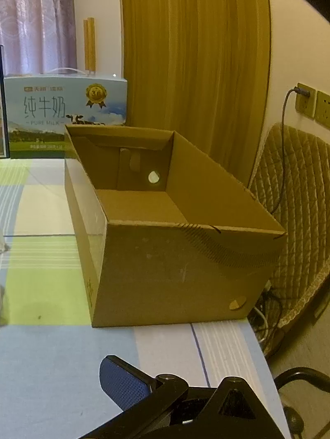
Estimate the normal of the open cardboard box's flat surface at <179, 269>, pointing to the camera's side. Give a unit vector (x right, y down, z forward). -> (0.34, 0.51, -0.79)
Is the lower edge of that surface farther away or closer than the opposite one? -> farther away
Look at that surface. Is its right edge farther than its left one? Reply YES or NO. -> YES
